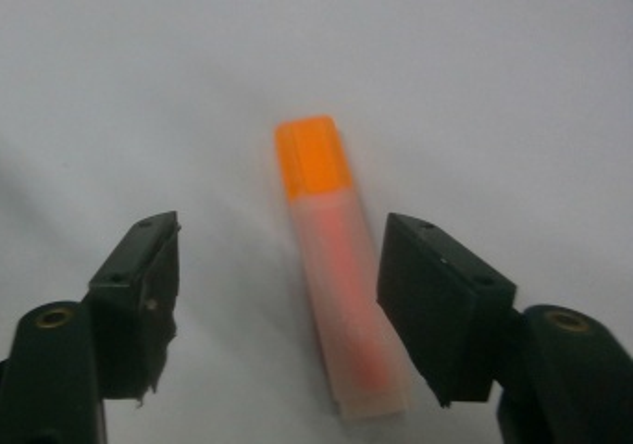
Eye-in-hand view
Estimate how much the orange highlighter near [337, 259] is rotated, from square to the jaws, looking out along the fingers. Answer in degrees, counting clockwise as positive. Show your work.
Ends: upper [304, 116]; lower [374, 416]
Axis, lower to upper (right, down, forward): [-0.21, -0.94, 0.28]
Fingers: [-0.18, -0.31, 0.93]
Result: -11
